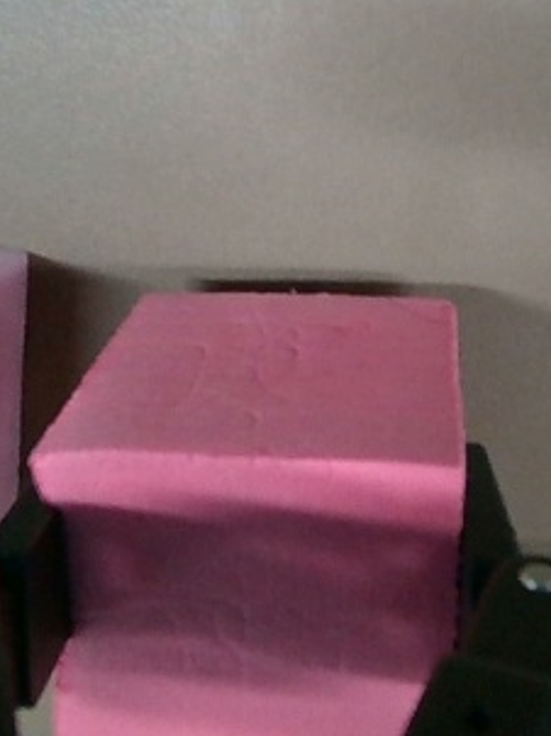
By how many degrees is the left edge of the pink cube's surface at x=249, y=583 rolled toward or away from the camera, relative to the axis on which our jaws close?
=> 6 degrees away from the camera.
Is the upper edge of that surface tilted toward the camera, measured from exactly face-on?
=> Yes.
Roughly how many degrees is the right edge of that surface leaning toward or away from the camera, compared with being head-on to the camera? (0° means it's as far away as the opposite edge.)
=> 12 degrees toward the camera.
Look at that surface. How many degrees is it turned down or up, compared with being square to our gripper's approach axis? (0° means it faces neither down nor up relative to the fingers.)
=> 7 degrees down.
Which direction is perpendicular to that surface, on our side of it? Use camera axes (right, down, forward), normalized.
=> (-0.15, 0.41, -0.90)
